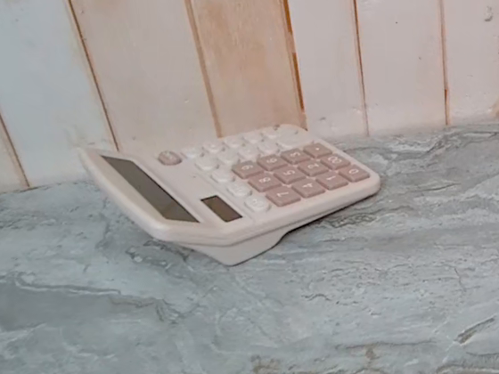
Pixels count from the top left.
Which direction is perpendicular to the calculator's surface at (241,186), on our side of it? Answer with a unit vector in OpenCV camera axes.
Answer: [-0.08, -0.90, -0.43]
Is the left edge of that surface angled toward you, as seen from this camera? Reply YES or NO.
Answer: NO
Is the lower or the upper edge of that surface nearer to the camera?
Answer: Lower.
